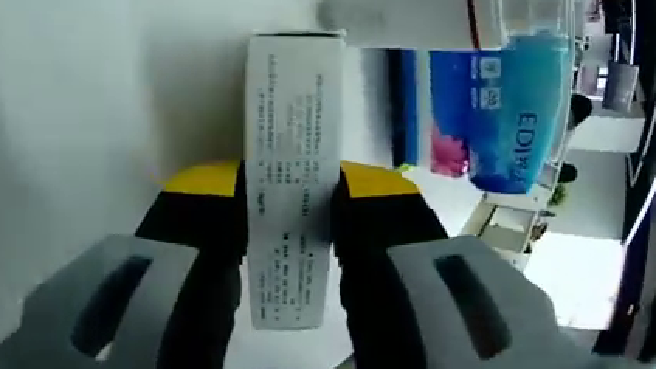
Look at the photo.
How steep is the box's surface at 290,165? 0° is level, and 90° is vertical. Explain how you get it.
Normal (right, down, forward): [0.19, 0.37, -0.91]
Up: [0.71, 0.36, -0.61]
Result: 35°
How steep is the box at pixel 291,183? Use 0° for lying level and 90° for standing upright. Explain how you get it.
Ends: upper 296,32; lower 282,329
Axis, lower to upper (right, down, forward): [0.05, -0.93, -0.37]
Up: [0.71, 0.36, -0.61]
Result: 4°
